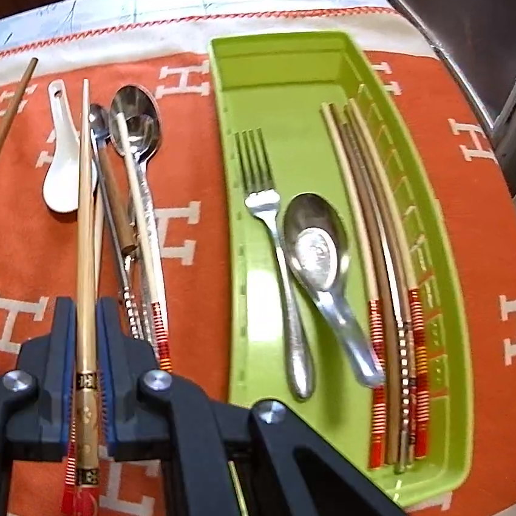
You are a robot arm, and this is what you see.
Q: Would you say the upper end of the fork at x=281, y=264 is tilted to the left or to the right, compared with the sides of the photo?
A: Left
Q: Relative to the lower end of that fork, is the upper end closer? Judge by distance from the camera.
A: Nope
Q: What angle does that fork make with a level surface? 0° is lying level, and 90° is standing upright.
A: 2°
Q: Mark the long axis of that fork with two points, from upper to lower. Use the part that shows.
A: x=242, y=130 and x=303, y=400
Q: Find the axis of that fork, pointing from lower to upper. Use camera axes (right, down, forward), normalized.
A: [-0.21, -0.90, 0.38]
